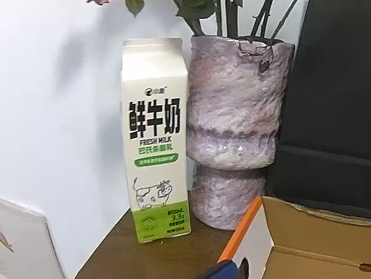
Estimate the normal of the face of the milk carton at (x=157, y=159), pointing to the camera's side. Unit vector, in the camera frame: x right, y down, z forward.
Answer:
(0.23, 0.32, -0.92)
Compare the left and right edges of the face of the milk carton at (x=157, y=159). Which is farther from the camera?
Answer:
right
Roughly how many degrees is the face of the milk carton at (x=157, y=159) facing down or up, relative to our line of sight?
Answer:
22° down
